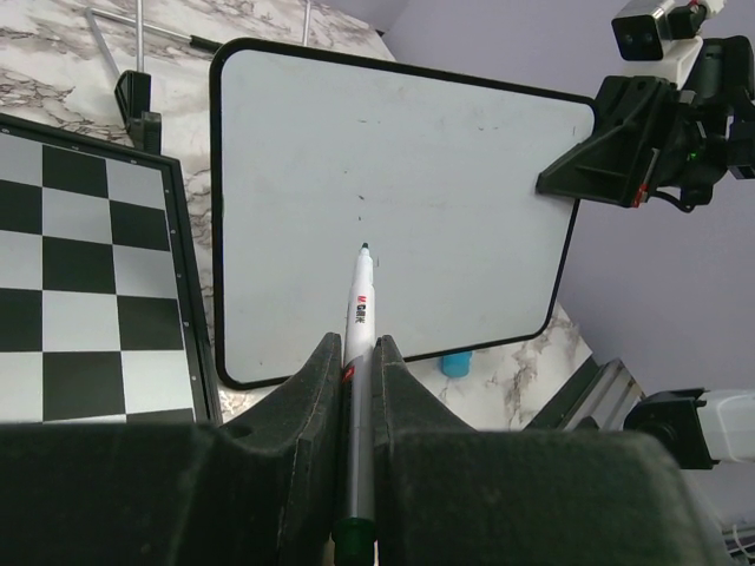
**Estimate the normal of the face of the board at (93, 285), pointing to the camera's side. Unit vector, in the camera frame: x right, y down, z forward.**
(0.62, -0.51, -0.59)

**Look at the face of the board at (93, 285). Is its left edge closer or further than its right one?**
Closer

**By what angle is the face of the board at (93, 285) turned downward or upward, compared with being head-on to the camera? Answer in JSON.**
{"direction": "up", "degrees": 31}

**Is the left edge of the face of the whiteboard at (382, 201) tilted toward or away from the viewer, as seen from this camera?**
Toward

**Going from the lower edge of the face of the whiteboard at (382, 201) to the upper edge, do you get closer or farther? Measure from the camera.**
Closer

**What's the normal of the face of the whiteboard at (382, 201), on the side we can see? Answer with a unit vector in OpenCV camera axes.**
(0.48, 0.37, -0.79)

